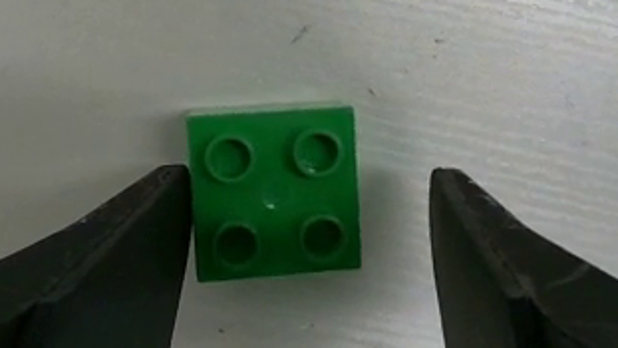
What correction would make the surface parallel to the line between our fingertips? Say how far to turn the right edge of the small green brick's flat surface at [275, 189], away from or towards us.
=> turn it towards us by 6 degrees
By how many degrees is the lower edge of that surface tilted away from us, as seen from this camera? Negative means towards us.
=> 8
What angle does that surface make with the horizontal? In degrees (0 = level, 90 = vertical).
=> 3 degrees
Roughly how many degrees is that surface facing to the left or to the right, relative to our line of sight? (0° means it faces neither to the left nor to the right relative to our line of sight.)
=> 0 degrees
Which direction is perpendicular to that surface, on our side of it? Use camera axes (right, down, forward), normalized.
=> x=0.05, y=0.12, z=-0.99
